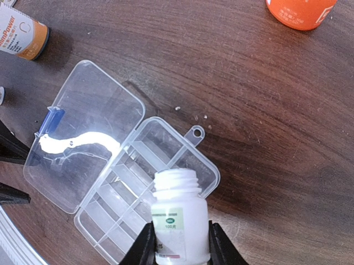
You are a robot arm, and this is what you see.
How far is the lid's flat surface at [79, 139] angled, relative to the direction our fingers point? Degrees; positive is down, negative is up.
-25
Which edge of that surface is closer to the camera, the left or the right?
right
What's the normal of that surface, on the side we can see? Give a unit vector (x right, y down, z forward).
(-0.25, -0.02, -0.97)
